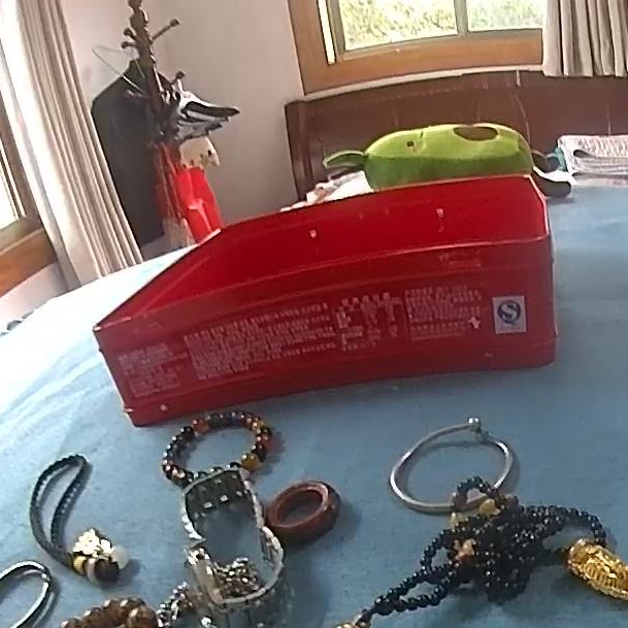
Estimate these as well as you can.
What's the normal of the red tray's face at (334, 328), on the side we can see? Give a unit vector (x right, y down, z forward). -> [-0.23, 0.33, -0.91]
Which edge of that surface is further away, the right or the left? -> Left.
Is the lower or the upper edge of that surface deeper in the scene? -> Lower.
